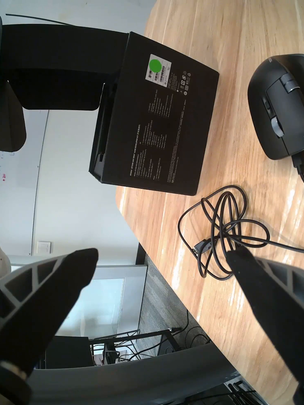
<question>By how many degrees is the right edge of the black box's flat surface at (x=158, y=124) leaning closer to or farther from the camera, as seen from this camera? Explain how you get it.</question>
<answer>Normal (right, down, forward): [0.38, 0.19, -0.91]
Result: farther from the camera by 24°</answer>
